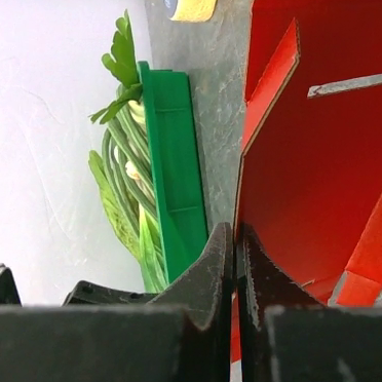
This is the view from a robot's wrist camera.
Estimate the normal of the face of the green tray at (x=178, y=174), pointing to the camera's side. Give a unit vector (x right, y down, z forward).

(0.42, 0.01, -0.91)

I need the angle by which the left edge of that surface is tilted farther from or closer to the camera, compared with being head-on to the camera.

23 degrees closer to the camera

